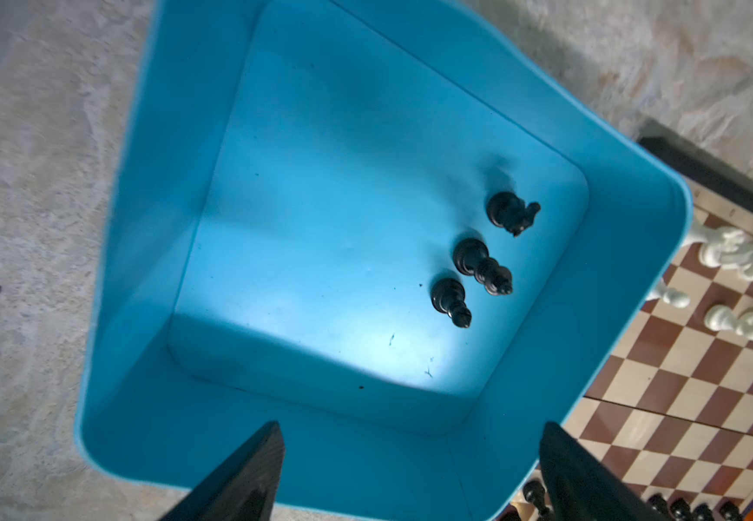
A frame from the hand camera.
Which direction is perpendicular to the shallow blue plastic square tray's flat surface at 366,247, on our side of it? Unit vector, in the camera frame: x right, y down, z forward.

x=0.05, y=0.29, z=-0.95

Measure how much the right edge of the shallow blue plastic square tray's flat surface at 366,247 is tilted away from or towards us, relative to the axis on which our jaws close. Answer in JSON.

{"direction": "away", "degrees": 9}

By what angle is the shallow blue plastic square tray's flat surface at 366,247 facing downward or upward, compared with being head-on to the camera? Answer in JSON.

{"direction": "down", "degrees": 15}

